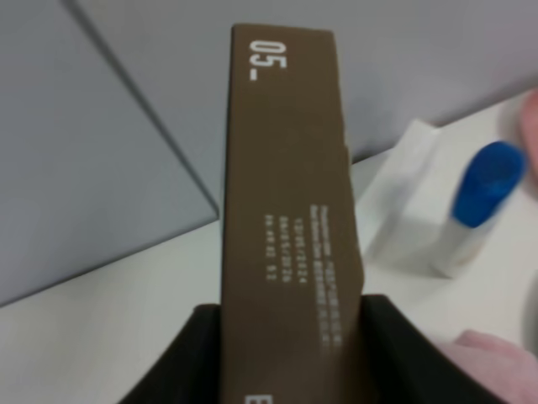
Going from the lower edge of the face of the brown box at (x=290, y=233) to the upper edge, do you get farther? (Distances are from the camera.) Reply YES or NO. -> YES
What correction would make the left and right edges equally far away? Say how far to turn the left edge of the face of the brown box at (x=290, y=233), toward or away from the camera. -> Turn it 11 degrees away from the camera
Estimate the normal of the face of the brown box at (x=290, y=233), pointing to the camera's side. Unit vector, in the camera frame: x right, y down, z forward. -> x=0.14, y=-0.46, z=-0.88
